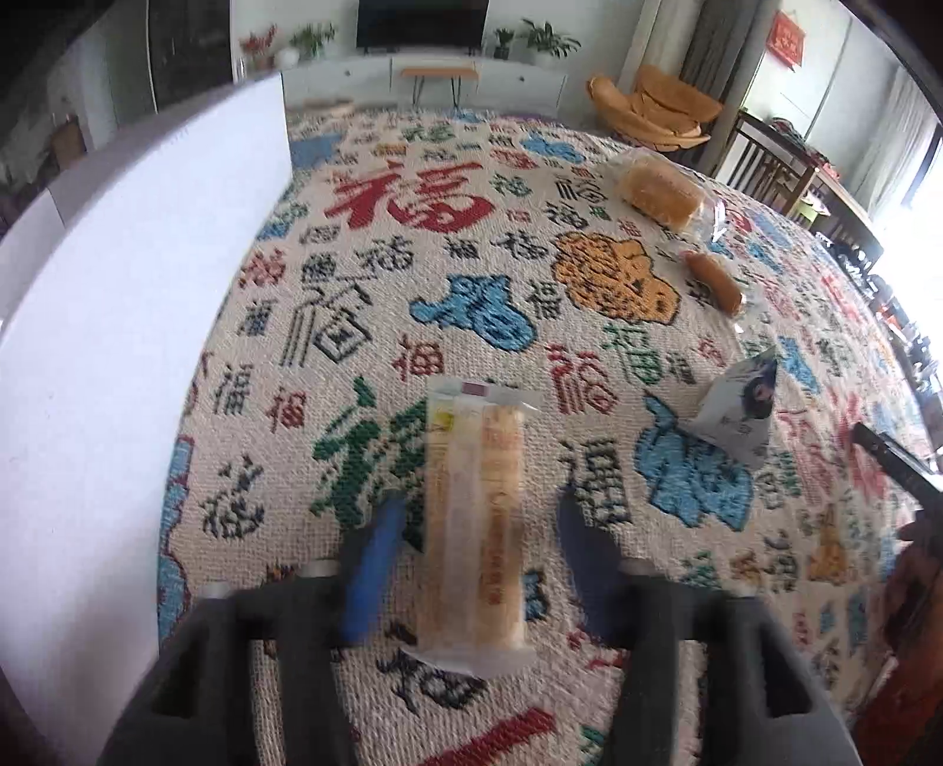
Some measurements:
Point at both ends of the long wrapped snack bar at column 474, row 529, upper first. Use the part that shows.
column 477, row 377 and column 470, row 679
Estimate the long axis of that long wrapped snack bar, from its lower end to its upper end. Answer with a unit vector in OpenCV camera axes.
[0.03, -0.85, 0.52]
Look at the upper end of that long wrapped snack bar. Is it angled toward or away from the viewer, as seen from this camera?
away from the viewer
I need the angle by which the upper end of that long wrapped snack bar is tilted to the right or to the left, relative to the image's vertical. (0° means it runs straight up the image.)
to the right by 1 degree
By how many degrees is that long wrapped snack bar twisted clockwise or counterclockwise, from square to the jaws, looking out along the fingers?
clockwise by 2 degrees
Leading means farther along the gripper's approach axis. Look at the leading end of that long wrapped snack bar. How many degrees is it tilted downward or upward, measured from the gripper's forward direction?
upward by 47 degrees
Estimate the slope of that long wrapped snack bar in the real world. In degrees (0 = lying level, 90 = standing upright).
2 degrees
